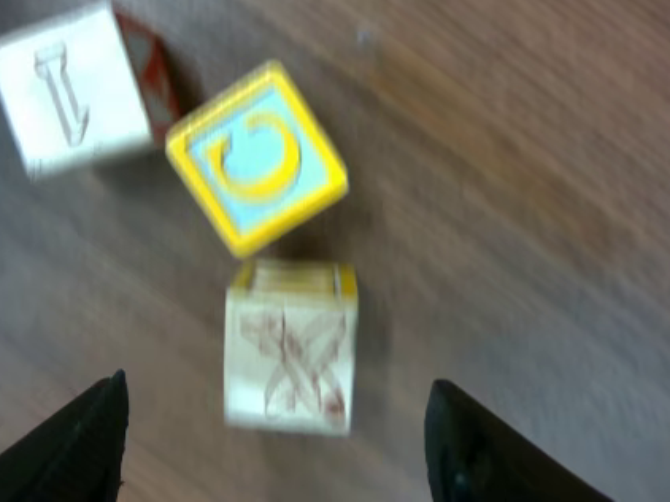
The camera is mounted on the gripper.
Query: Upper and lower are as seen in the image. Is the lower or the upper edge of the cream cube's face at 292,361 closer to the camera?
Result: upper
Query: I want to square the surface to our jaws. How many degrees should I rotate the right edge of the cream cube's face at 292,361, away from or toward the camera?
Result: turn it 4° away from the camera
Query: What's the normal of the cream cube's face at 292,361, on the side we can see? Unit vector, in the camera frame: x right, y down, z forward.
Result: (0.03, 0.24, -0.97)
